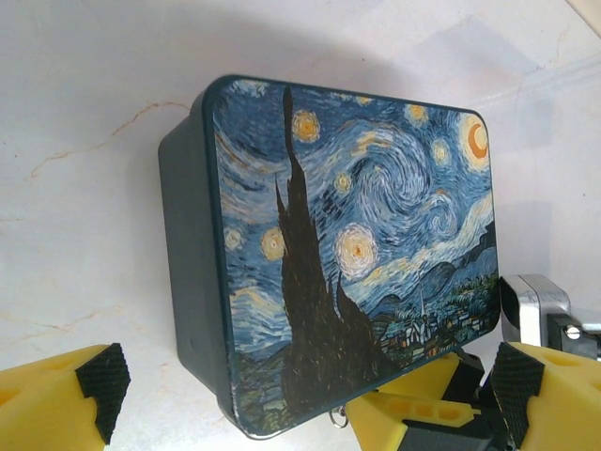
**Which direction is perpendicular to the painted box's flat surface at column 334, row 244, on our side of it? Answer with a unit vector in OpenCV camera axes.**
x=0.55, y=-0.03, z=-0.84

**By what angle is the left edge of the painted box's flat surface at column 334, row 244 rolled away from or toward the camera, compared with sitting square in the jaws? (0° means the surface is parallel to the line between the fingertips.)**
toward by 34 deg

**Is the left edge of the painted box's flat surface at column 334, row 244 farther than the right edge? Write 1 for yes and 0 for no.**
0

